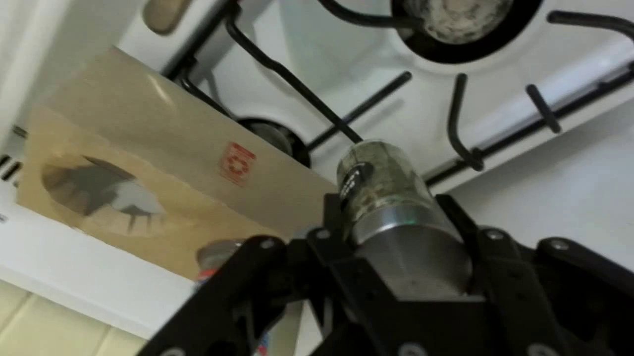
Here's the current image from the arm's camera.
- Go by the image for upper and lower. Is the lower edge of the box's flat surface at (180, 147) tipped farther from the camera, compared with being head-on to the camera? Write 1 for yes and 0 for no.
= 0
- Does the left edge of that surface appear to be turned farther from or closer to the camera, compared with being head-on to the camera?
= closer
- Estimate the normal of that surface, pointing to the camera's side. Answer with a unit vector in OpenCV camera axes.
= (0.59, -0.50, -0.63)
